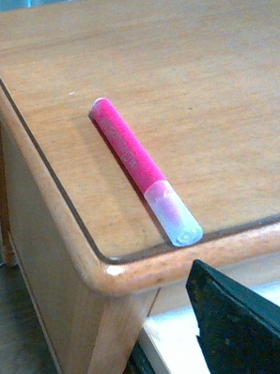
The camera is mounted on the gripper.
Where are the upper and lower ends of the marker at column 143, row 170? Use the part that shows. column 96, row 100 and column 192, row 244
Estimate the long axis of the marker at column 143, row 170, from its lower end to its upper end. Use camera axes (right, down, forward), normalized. (-0.40, -0.67, 0.63)
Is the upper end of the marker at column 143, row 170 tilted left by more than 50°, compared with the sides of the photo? No.
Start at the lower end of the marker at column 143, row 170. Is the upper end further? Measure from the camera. Yes.
